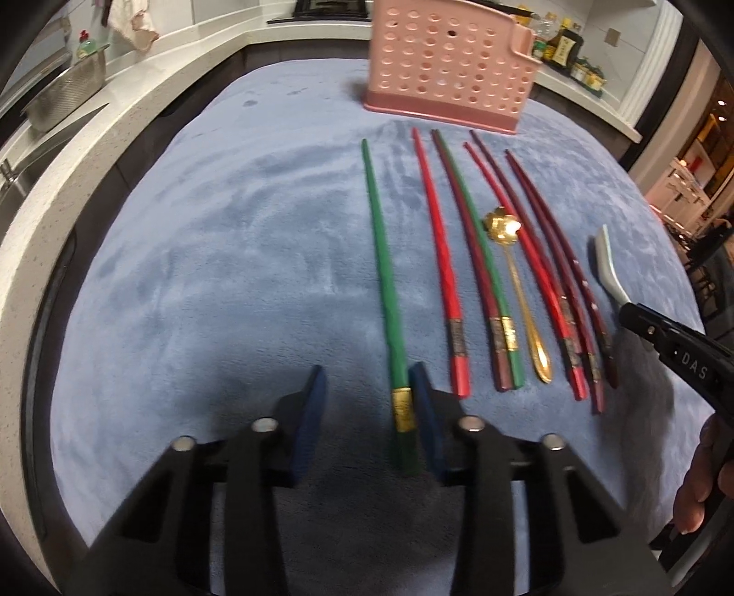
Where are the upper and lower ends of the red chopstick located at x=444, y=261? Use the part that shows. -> x=413, y=127 and x=462, y=398
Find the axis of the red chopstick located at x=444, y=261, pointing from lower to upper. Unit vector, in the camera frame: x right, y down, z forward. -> (0.01, -0.88, 0.48)
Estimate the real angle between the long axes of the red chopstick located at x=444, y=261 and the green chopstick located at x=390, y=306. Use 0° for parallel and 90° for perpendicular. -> 5°
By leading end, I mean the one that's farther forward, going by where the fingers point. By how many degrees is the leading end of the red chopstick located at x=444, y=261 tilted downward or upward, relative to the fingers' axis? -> 46° upward
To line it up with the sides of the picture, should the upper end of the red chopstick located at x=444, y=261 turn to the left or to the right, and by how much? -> turn it 10° to the right
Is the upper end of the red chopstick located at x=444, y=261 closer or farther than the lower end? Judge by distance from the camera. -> farther
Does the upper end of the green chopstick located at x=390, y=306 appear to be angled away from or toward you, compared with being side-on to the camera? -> away from me
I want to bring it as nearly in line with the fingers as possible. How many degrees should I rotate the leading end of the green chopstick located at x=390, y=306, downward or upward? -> turn it 46° downward
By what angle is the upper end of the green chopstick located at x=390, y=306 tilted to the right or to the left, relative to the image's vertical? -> 8° to the left
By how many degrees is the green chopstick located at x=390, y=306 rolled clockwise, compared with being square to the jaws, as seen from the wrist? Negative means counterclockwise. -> -7
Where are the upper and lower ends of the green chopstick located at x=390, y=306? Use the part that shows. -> x=364, y=139 and x=410, y=474
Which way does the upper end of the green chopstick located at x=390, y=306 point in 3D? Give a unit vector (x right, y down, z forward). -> (-0.09, -0.88, 0.47)
